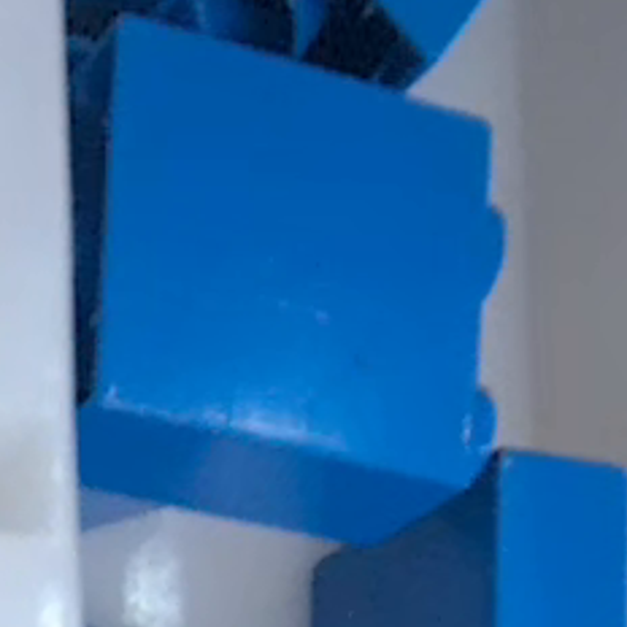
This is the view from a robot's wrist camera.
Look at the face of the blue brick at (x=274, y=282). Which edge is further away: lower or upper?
the upper edge
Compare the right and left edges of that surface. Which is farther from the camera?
the right edge
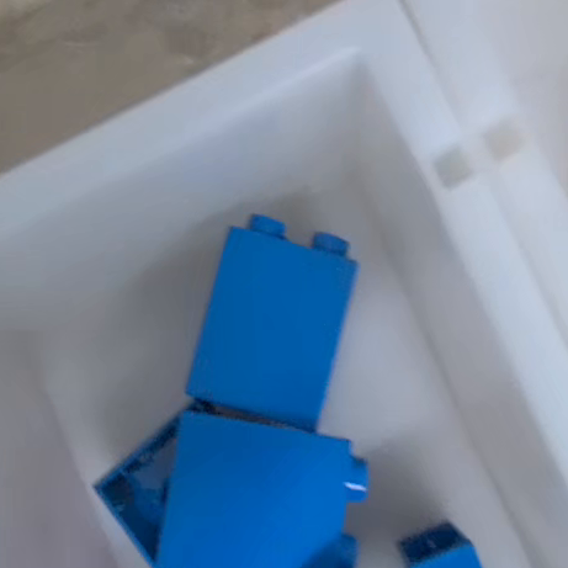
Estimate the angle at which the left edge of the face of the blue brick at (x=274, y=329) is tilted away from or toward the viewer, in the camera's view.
3° away from the viewer
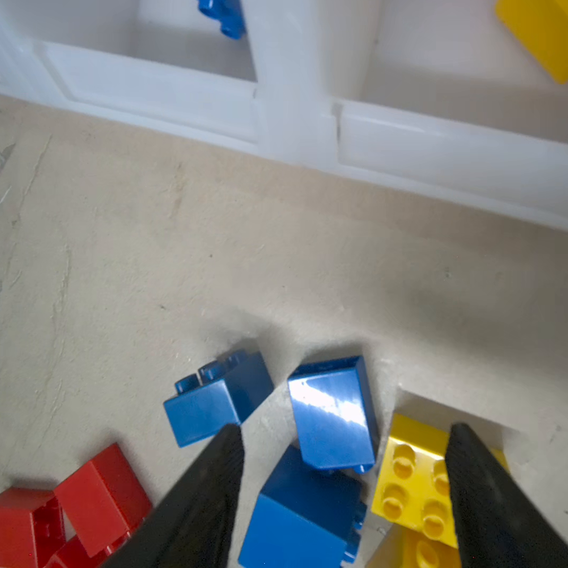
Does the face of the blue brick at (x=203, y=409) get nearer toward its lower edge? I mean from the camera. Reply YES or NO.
NO
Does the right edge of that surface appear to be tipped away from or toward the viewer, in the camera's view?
toward the viewer
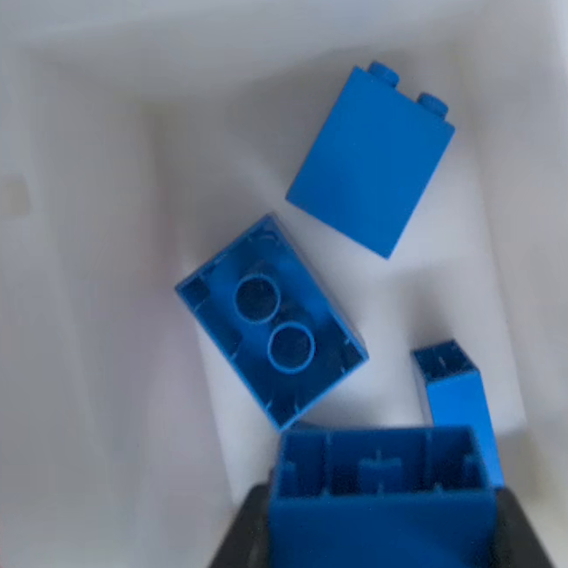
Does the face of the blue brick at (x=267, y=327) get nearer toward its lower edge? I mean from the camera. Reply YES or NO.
NO
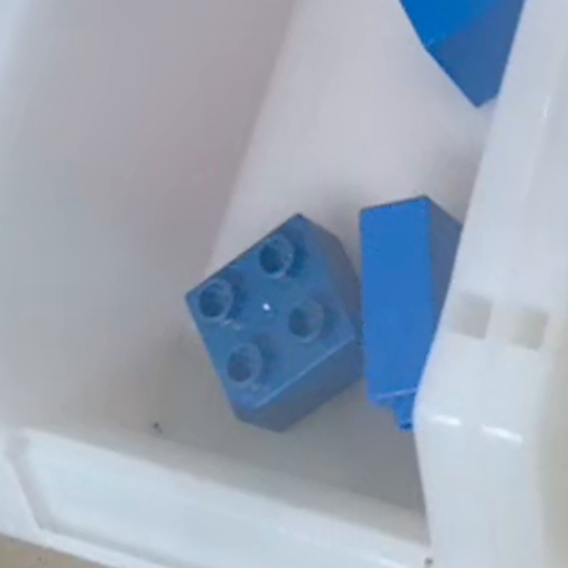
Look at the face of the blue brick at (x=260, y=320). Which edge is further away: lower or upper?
the upper edge
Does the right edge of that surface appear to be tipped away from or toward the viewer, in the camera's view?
toward the viewer
